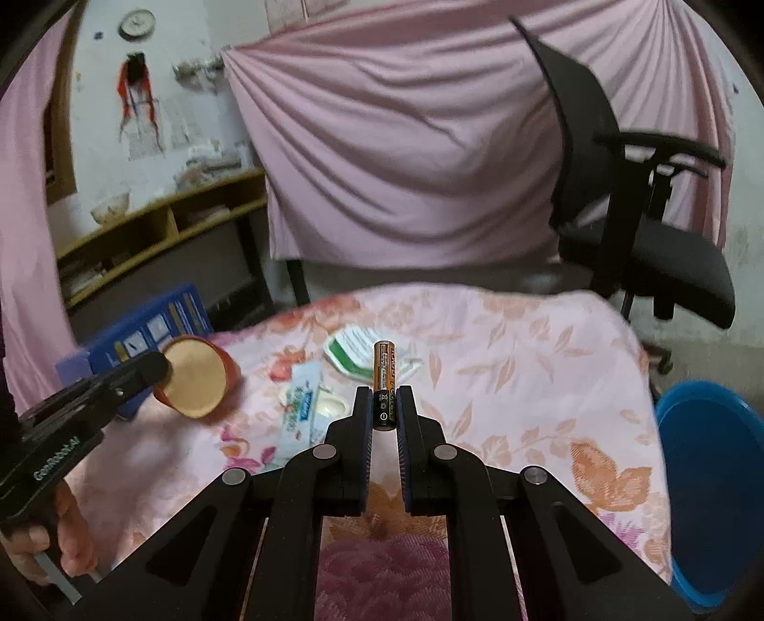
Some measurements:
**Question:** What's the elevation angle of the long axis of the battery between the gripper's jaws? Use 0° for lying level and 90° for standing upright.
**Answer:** 6°.

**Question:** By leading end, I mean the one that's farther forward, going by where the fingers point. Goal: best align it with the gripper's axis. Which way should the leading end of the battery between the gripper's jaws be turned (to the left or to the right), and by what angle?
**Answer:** 0°.

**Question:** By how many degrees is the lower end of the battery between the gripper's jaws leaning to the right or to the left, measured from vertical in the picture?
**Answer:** 0°.

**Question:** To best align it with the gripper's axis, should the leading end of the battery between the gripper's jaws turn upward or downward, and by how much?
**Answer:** Turn it downward by 23°.

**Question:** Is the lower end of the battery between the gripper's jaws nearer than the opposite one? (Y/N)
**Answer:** Y

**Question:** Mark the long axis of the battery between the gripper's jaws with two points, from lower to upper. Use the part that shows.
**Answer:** <384, 430> and <383, 340>

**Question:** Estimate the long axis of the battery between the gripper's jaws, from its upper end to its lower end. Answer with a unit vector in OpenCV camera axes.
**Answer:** [0.00, 0.60, -0.80]

